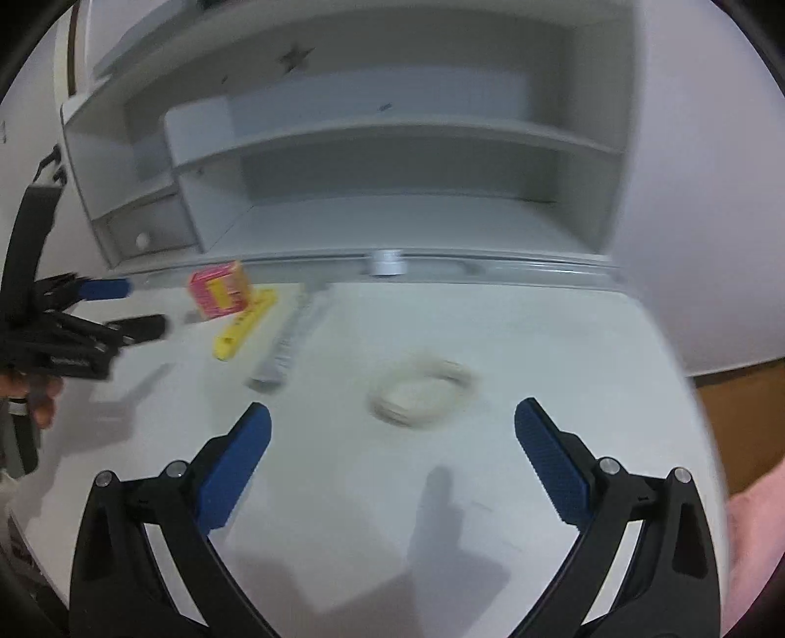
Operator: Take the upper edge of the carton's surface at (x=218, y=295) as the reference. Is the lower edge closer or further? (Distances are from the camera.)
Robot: Further.
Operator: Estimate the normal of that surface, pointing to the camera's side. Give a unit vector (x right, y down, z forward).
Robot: (0.20, 0.69, -0.70)
